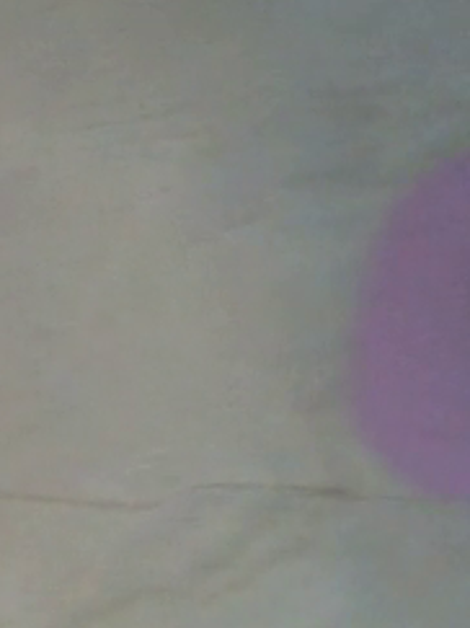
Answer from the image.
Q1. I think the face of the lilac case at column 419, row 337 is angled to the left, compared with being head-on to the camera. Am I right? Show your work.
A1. Normal (right, down, forward): x=-0.35, y=-0.09, z=-0.93
Result: Yes

